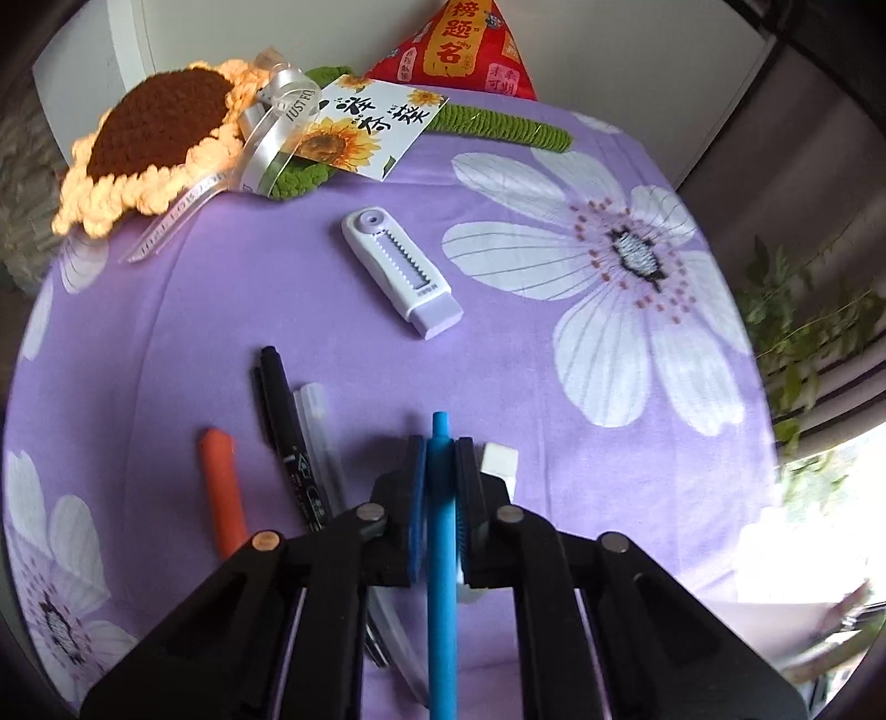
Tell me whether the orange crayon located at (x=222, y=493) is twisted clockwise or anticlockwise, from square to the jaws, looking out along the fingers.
anticlockwise

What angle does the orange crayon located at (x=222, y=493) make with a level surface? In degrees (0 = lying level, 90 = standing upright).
1°

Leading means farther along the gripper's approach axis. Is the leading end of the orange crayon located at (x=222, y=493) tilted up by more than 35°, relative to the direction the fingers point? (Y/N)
Y

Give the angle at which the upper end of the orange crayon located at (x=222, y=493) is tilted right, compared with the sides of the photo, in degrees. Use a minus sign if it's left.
-11

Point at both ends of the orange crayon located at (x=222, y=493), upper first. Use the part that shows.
(x=213, y=427) and (x=237, y=558)

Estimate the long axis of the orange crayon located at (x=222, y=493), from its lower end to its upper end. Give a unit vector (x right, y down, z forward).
x=-0.27, y=-0.91, z=0.32

